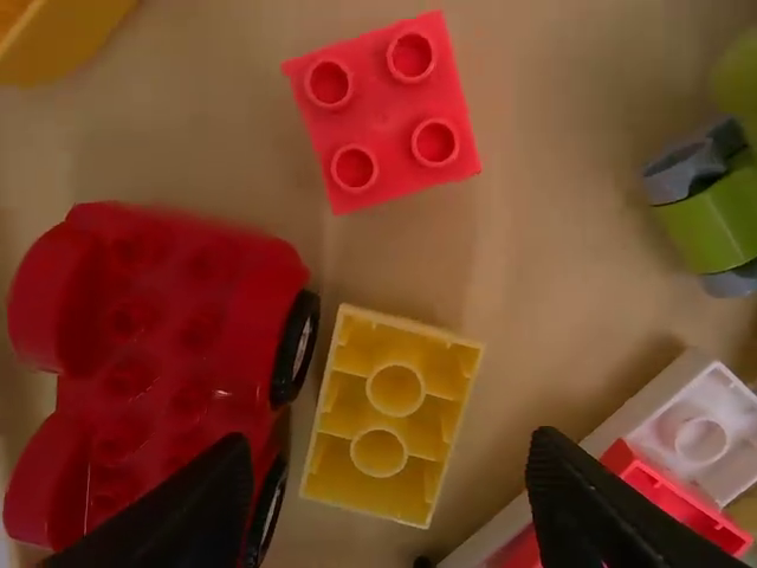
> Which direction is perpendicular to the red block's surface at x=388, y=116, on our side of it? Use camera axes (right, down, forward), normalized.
x=-0.07, y=0.22, z=-0.97
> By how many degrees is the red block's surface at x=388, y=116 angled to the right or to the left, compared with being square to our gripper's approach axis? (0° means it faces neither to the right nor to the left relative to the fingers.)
Left by 3 deg
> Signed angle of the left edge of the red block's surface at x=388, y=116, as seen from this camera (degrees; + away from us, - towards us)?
3
